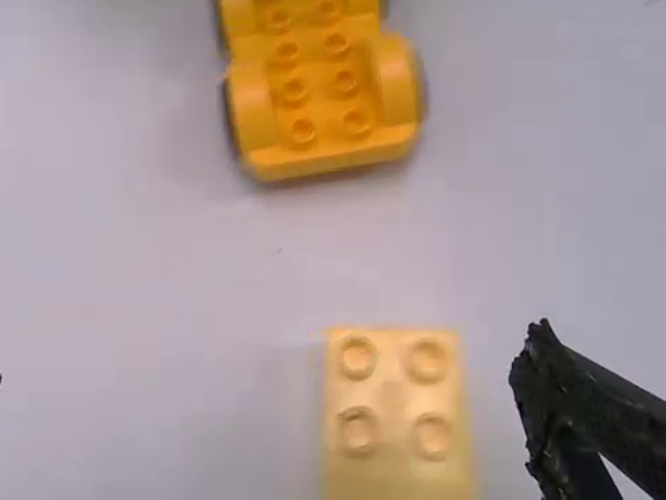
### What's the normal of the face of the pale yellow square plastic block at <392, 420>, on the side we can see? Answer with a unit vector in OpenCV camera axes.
x=0.00, y=-0.37, z=-0.93

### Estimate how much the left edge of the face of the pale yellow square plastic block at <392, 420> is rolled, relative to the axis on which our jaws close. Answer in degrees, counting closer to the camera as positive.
-9

